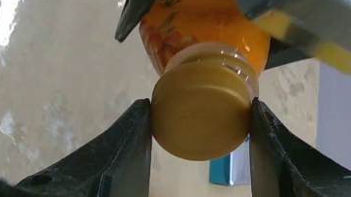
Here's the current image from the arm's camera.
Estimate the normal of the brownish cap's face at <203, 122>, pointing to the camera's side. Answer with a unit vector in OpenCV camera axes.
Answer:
(-0.07, 0.58, -0.81)
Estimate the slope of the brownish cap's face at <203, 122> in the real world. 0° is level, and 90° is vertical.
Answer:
54°
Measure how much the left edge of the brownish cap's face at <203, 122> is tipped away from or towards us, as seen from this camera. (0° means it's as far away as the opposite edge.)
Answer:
0°
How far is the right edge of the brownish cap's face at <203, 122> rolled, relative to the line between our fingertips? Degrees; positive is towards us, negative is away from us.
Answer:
0
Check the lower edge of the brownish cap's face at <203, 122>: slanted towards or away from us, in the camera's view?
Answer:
away
